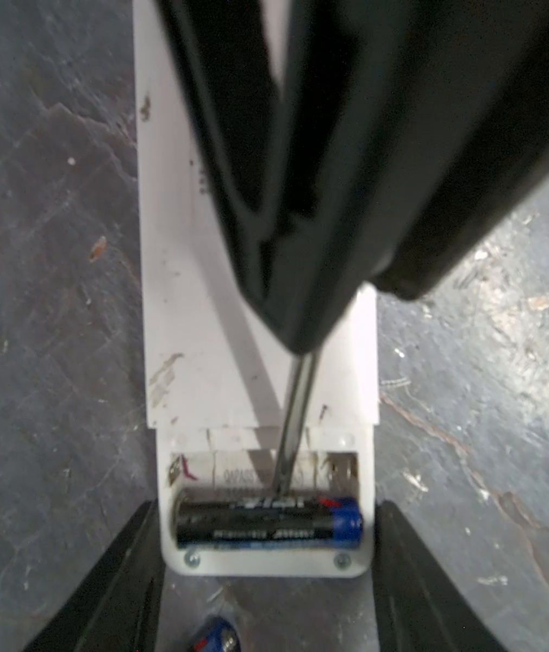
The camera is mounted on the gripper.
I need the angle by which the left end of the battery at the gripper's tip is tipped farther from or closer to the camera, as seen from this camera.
5 degrees farther
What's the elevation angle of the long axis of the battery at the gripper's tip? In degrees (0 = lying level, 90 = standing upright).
1 degree
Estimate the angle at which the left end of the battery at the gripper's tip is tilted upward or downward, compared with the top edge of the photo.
1 degree down
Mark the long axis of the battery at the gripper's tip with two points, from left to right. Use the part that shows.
(174, 524) and (362, 522)
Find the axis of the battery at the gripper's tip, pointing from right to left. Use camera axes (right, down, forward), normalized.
(-1.00, 0.05, 0.05)
